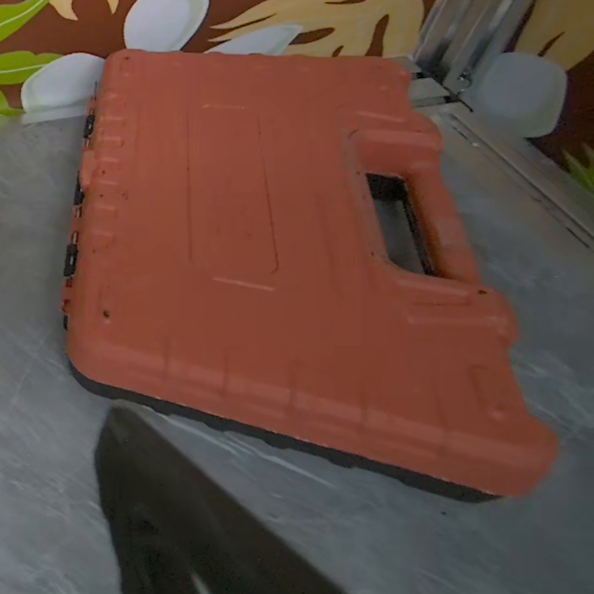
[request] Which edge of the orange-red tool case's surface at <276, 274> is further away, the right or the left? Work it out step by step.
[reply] Normal (right, down, forward): x=0.27, y=-0.55, z=-0.79
Result: the right edge
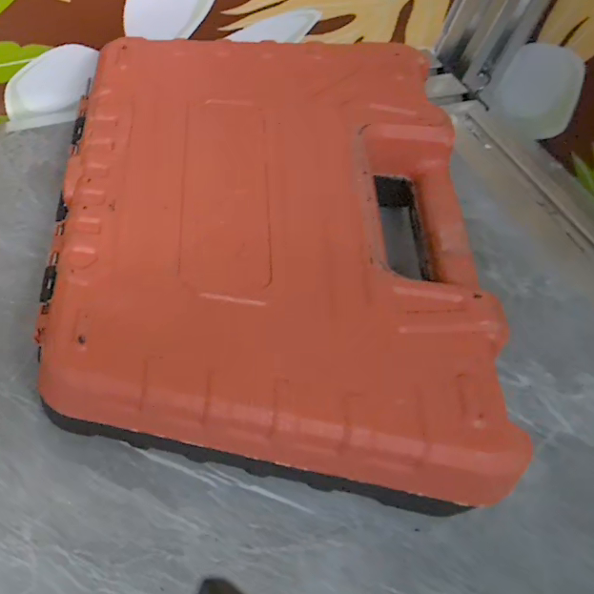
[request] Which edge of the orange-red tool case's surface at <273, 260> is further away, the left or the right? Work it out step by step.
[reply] Normal (right, down, forward): x=0.27, y=-0.59, z=-0.76
Result: the right edge
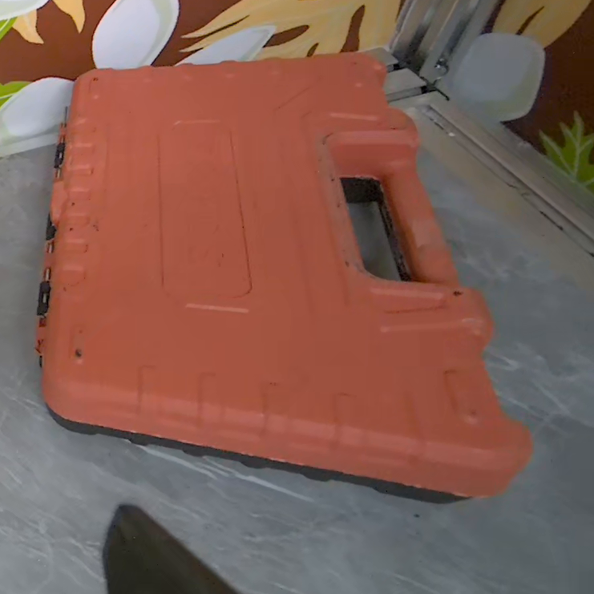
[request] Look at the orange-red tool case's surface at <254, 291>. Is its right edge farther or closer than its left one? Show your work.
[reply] Normal (right, down, forward): x=0.25, y=-0.56, z=-0.79
Result: farther
